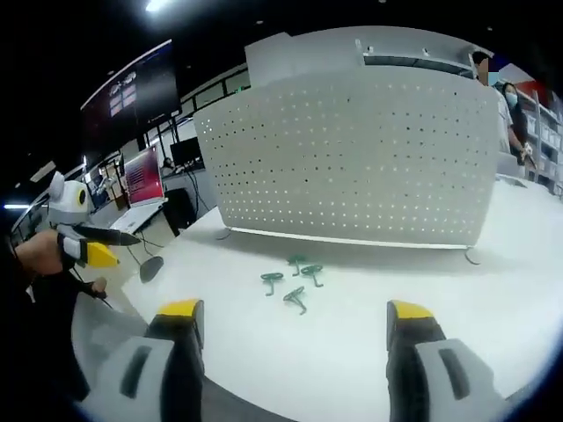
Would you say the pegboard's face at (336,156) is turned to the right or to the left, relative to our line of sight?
to the left

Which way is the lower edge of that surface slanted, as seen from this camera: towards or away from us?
away from us

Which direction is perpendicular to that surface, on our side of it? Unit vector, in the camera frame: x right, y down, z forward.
(-0.42, 0.48, -0.77)

